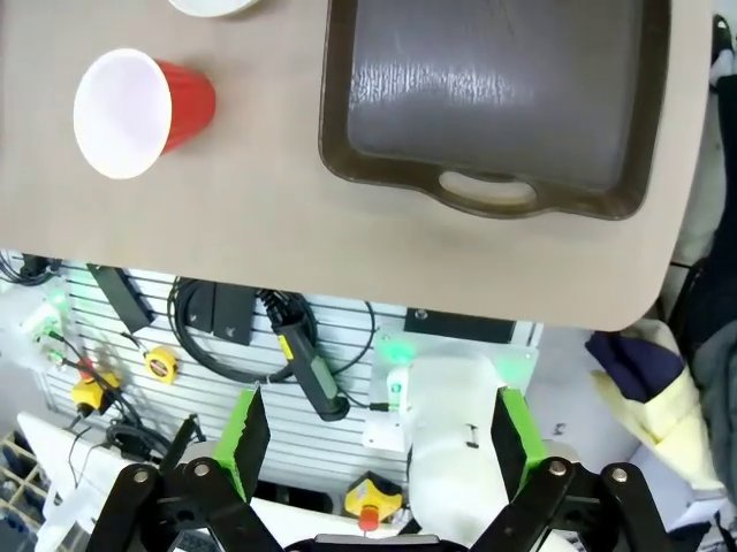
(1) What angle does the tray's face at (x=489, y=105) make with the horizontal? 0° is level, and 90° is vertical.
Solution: 0 degrees
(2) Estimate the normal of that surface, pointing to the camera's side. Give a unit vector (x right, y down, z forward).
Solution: x=-0.12, y=0.42, z=-0.90
